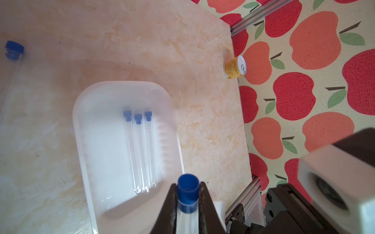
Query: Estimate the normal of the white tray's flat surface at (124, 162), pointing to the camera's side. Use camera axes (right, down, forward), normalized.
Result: (0.66, -0.08, -0.75)
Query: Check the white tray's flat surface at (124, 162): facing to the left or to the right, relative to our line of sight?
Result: Right.
